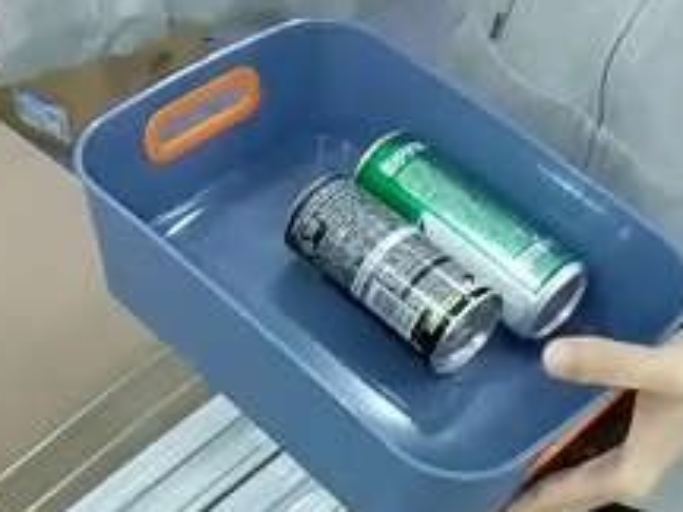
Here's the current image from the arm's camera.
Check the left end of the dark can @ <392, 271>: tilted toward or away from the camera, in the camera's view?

away

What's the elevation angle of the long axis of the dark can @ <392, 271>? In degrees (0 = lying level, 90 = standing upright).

1 deg

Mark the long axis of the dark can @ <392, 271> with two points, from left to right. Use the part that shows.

<302, 195> and <481, 348>

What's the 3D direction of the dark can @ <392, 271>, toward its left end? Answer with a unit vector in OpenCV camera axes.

x=-0.66, y=-0.57, z=0.49

